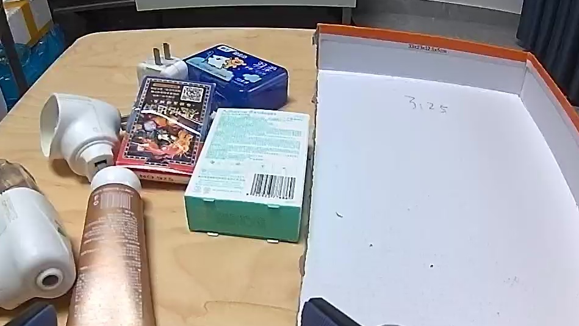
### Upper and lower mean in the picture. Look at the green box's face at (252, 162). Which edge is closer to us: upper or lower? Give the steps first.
Normal (right, down, forward): (0.03, -0.78, -0.63)
Result: the lower edge

